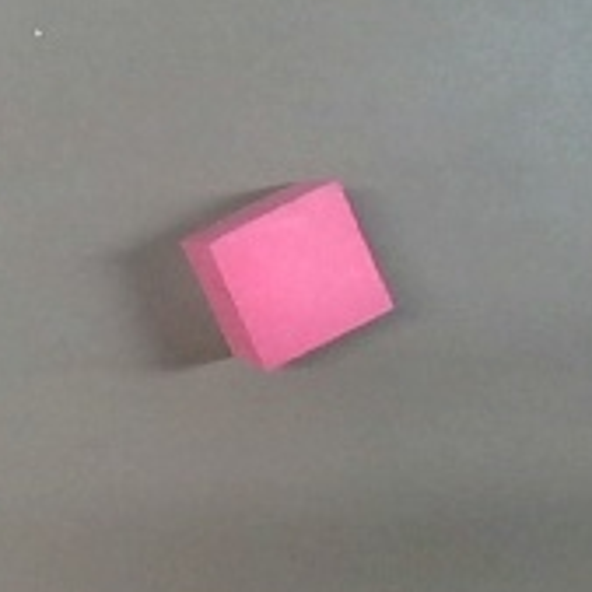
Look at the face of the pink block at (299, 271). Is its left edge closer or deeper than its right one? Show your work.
Normal (right, down, forward): x=0.25, y=0.07, z=-0.96
Result: closer
